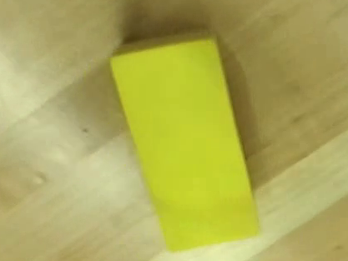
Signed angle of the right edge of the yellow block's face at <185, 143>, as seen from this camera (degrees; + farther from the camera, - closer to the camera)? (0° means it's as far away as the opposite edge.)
-2
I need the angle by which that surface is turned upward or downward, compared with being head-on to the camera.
16 degrees down.
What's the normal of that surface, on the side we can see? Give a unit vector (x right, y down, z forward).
(-0.06, 0.26, -0.96)
